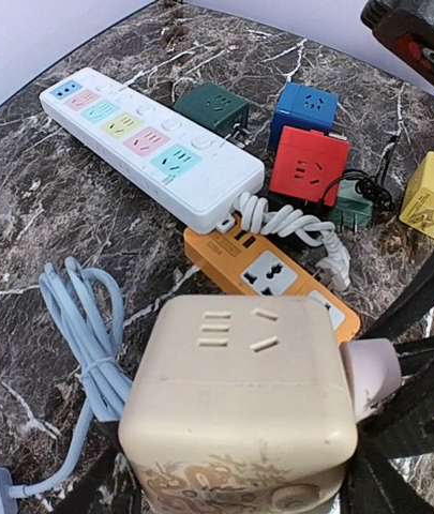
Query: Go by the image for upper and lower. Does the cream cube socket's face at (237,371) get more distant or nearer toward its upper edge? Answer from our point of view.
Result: More distant.
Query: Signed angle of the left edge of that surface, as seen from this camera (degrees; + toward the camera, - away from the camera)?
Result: -1
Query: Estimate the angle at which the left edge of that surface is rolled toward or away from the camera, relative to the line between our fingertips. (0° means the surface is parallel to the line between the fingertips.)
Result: 0°.
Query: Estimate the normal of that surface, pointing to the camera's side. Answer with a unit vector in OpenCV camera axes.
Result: (-0.04, -0.87, -0.49)
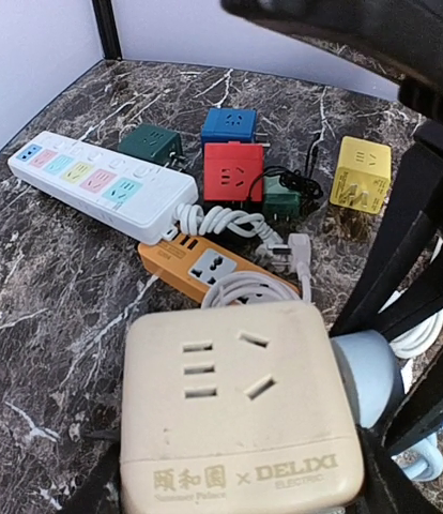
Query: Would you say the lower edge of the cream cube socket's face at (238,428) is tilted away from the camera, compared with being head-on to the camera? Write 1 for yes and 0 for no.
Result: 0
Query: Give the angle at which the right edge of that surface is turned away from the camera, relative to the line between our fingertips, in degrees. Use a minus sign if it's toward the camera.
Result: 1
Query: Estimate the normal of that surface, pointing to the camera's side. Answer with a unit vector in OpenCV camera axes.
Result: (-0.04, -0.70, -0.71)
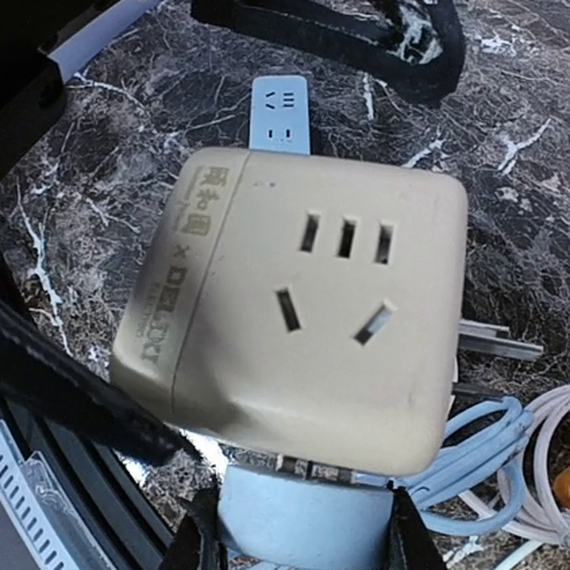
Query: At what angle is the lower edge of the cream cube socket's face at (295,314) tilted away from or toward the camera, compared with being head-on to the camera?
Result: 20° toward.
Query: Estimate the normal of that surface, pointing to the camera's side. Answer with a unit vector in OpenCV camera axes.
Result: (-0.14, -0.39, -0.91)
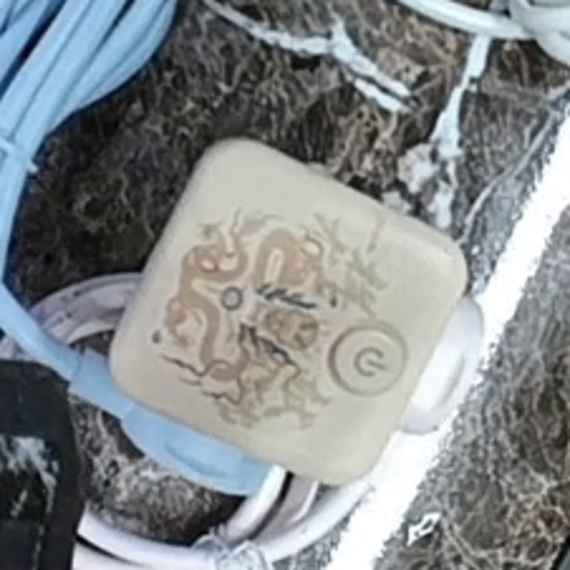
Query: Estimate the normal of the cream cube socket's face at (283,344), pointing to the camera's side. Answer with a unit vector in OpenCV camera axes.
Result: (0.08, 0.16, -0.98)
